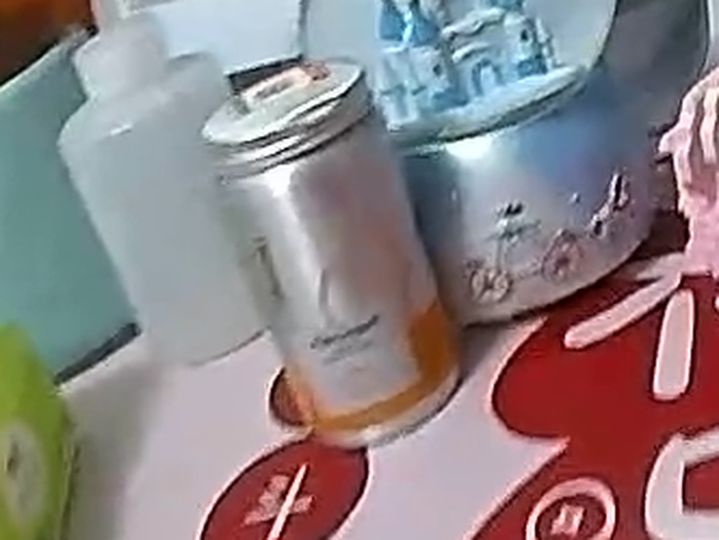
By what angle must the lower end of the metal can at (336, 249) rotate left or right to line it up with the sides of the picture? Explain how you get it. Ends: lower (397, 430); upper (281, 69)
Result: turn it left by 18°
